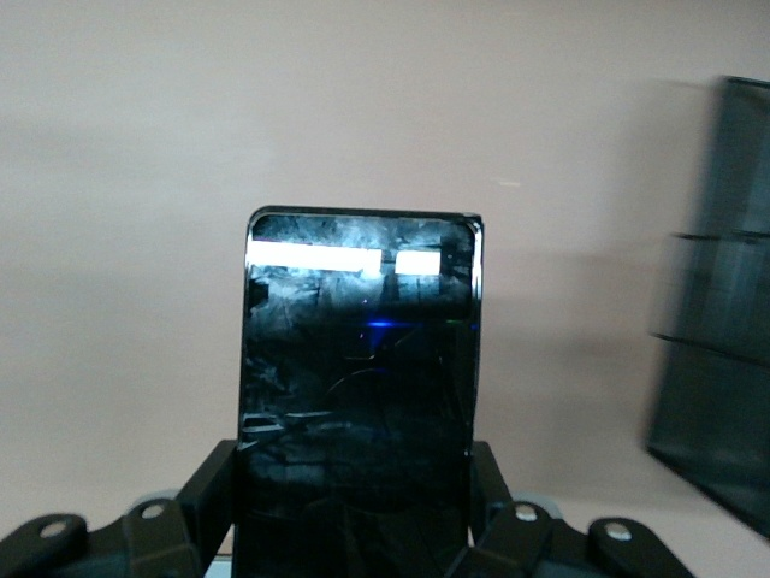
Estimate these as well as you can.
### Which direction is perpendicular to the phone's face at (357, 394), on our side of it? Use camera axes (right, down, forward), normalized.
x=-0.01, y=-0.05, z=-1.00

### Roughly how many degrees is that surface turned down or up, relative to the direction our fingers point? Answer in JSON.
{"direction": "up", "degrees": 9}

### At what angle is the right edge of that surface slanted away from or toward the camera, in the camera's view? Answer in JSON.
{"direction": "toward", "degrees": 4}

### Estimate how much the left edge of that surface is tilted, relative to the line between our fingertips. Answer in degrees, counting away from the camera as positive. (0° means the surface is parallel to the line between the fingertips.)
1

